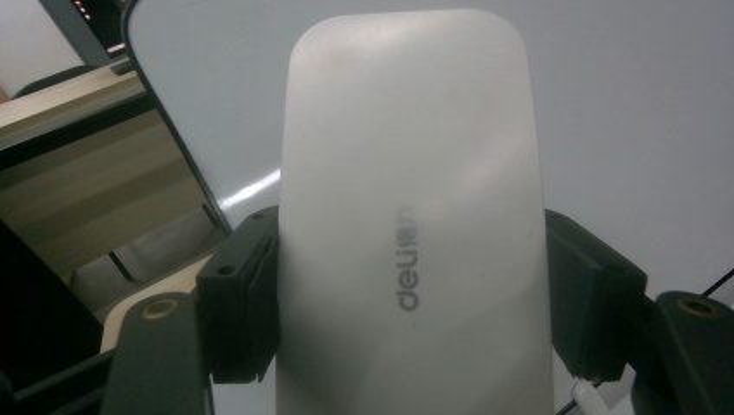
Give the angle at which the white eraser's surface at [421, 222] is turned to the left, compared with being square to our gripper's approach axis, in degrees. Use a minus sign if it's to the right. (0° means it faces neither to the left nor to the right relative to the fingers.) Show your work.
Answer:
Normal (right, down, forward): [-0.03, -0.16, -0.99]
Fingers: [0.00, -0.30, 0.95]
Result: 2
